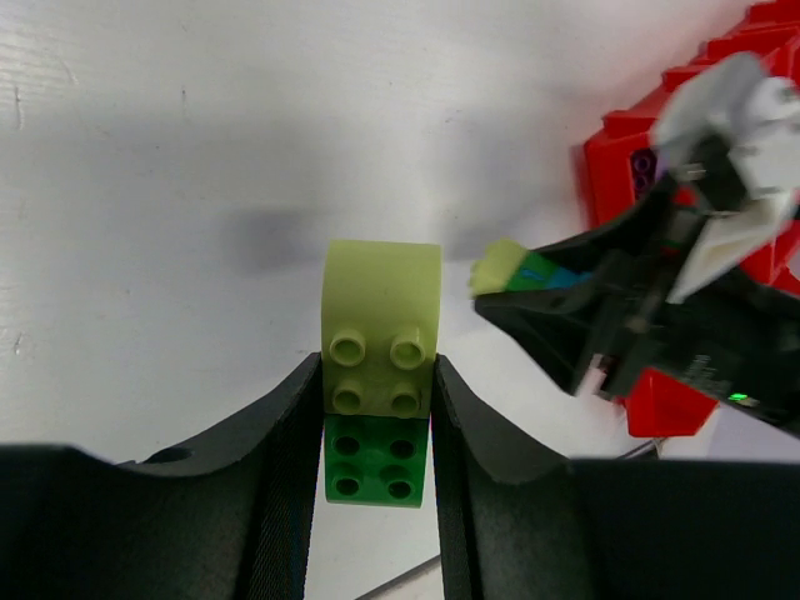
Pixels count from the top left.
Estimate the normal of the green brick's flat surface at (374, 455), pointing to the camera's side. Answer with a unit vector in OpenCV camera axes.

(-0.04, 0.35, -0.93)

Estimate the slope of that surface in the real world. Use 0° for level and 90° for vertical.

37°

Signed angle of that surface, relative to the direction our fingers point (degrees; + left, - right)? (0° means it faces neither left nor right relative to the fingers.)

2

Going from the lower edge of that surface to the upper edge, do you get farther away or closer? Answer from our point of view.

Closer

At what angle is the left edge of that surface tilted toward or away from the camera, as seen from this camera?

6° away from the camera

